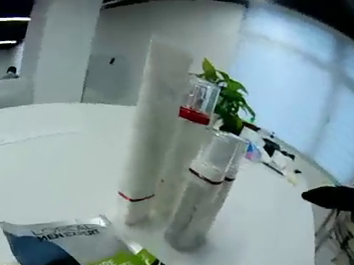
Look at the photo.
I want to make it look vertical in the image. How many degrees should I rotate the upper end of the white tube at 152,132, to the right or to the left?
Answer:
turn it 15 degrees to the left
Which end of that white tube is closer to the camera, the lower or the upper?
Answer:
the upper end
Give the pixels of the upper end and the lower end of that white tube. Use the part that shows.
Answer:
176,43 and 128,224
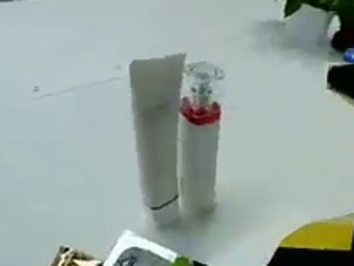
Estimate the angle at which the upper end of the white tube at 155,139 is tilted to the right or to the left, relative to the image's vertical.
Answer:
3 degrees to the left
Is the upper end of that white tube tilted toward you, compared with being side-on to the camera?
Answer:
yes
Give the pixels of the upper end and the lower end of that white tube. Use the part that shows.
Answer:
156,53 and 164,225
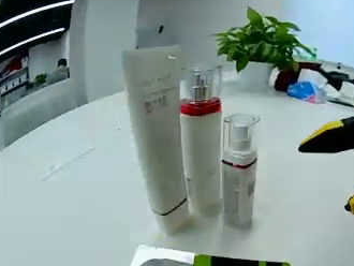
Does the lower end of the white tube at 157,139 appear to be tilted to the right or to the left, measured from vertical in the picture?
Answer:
to the right
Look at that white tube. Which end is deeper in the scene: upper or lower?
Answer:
the lower end
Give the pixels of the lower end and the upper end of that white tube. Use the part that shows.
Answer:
177,231 and 150,46
